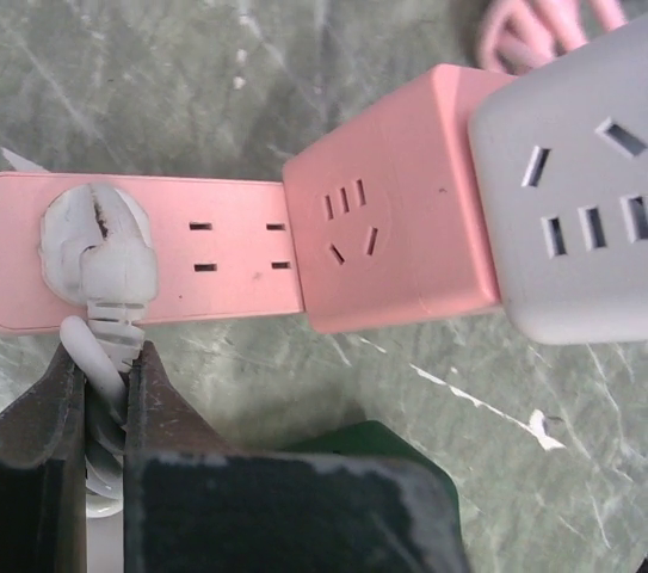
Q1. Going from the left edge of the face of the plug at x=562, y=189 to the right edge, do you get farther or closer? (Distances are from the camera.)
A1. closer

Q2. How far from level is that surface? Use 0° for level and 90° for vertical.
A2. 77°

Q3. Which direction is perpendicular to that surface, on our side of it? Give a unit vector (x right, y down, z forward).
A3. (-0.73, 0.10, -0.68)

